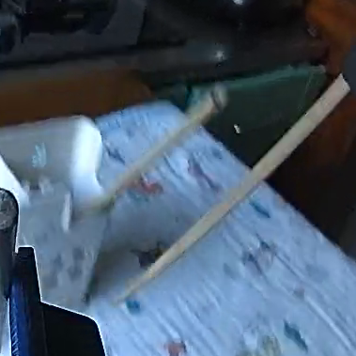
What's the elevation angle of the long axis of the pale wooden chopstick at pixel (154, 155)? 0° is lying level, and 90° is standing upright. 62°
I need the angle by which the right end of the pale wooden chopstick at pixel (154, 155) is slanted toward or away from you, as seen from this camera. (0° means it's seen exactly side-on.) 43° toward
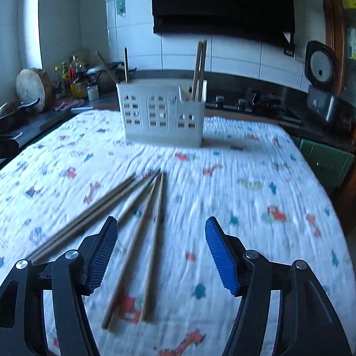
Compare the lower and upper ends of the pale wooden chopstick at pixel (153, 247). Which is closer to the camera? Lower
